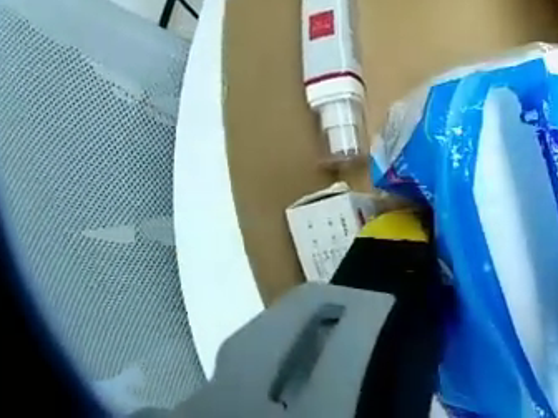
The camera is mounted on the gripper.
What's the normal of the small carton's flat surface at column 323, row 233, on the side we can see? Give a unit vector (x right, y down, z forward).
[-0.50, 0.00, -0.87]

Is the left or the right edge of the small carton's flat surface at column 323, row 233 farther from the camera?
left

